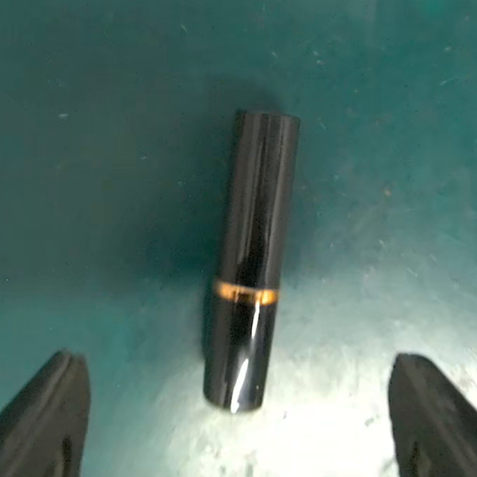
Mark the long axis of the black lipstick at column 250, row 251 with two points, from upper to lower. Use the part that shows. column 270, row 111 and column 226, row 412
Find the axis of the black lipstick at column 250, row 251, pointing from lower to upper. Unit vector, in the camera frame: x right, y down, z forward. (0.16, -0.97, -0.16)
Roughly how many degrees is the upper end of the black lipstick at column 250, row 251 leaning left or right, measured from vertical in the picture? right by 8 degrees
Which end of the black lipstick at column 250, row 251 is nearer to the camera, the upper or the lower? the upper end
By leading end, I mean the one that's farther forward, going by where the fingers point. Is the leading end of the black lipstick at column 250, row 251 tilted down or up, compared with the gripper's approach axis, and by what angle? up by 59 degrees
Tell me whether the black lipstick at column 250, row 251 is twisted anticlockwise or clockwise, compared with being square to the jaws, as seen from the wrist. clockwise
